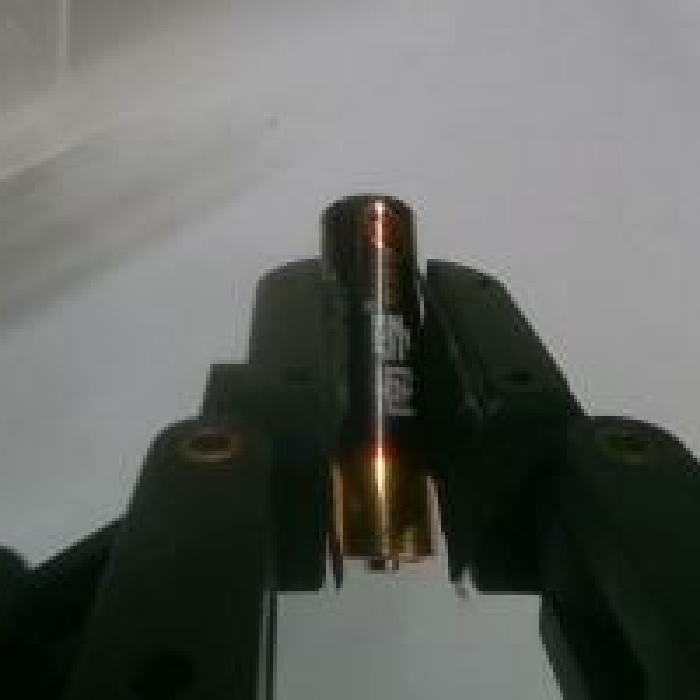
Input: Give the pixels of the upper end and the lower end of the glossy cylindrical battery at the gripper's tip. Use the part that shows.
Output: (371,196) and (382,568)
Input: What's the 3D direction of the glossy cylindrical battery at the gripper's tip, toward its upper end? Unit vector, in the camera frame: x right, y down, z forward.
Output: x=-0.02, y=-0.98, z=0.21
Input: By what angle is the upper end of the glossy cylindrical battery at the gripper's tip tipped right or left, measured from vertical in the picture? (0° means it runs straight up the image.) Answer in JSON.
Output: {"direction": "left", "degrees": 2}
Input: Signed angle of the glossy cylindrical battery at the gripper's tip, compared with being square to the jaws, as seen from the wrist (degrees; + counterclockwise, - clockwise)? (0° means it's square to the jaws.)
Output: 0
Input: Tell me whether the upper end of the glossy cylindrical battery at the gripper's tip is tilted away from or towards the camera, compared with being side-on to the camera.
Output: Away
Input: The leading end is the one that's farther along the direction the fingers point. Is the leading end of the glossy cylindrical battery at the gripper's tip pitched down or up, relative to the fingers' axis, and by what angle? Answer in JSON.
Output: {"direction": "up", "degrees": 55}
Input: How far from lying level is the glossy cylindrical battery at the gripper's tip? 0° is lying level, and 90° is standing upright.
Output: 7°
